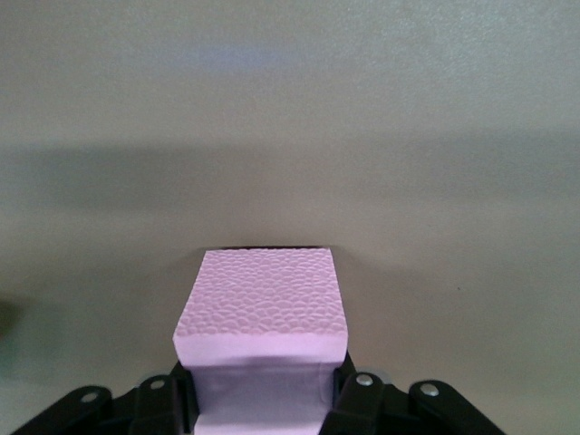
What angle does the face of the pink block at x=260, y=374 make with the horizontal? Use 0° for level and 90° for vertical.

2 degrees

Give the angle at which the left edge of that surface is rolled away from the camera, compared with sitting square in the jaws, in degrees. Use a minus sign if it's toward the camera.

-1

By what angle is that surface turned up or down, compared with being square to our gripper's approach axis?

down by 14 degrees

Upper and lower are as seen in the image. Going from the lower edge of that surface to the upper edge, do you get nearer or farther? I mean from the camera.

nearer

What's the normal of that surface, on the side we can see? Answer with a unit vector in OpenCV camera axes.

[0.03, 0.35, -0.94]

